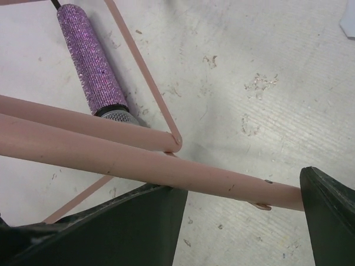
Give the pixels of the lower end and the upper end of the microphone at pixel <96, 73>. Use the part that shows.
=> <121, 131> and <65, 4>
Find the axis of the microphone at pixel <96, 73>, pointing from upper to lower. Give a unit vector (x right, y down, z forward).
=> [0.40, 0.79, -0.46]
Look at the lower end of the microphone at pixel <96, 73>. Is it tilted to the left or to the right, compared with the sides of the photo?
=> right
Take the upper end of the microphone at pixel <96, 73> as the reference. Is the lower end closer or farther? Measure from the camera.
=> closer
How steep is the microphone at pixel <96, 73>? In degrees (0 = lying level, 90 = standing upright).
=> 2 degrees
